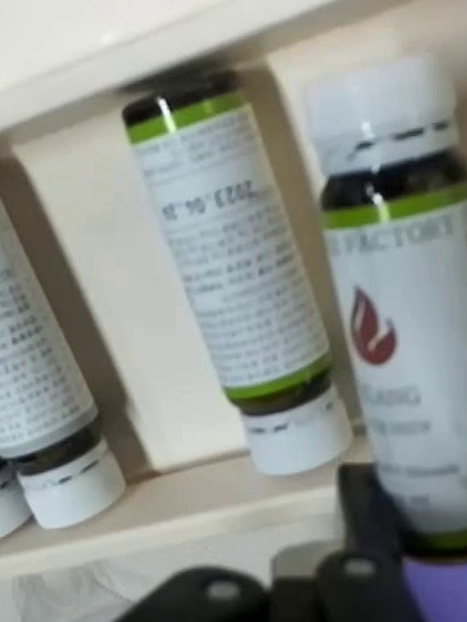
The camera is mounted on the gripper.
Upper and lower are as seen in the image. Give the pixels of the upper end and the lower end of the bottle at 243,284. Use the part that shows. 180,83 and 302,472
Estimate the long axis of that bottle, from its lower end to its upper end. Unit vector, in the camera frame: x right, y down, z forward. x=-0.30, y=-0.93, z=-0.19
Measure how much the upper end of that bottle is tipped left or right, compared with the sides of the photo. left by 17 degrees
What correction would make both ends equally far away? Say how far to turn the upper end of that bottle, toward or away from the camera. turn it away from the camera by 10 degrees
